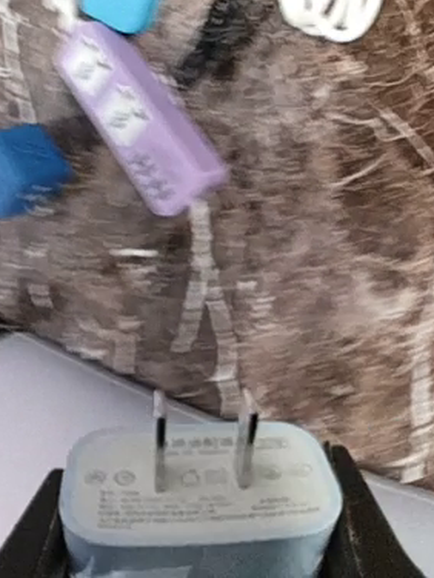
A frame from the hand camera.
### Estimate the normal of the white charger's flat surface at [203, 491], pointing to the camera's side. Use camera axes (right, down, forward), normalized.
x=0.07, y=-0.81, z=-0.59

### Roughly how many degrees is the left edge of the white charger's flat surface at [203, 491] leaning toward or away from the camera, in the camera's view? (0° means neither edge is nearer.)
Toward the camera by 4 degrees

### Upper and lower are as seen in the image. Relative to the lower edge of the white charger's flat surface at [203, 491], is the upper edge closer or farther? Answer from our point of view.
Farther

